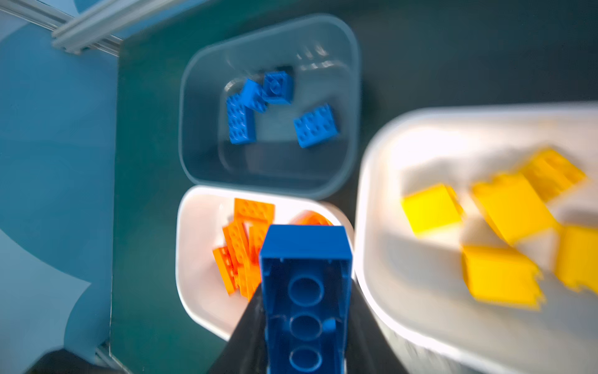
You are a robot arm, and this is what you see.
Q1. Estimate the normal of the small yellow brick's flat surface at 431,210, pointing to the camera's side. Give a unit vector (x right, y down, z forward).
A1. x=-0.40, y=0.05, z=-0.92

